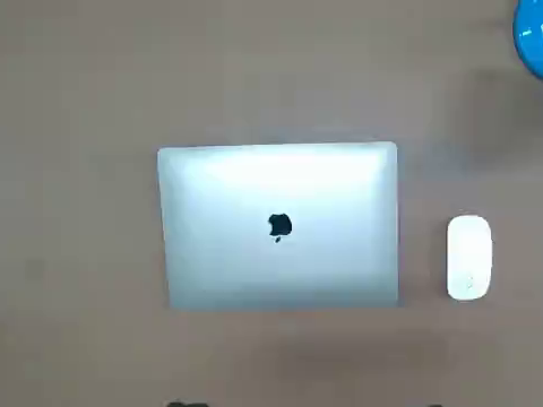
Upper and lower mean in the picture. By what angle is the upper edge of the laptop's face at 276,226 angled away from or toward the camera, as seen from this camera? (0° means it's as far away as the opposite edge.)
Toward by 3°.
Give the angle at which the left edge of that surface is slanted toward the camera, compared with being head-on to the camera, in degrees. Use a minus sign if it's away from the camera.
-7
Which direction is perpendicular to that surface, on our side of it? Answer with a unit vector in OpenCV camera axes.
(-0.13, 0.00, -0.99)
